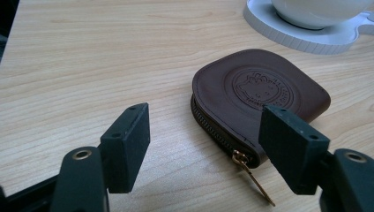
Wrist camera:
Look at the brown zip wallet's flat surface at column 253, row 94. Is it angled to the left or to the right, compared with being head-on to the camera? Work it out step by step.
Normal (right, down, forward): [0.10, -0.60, -0.79]
Result: To the right.

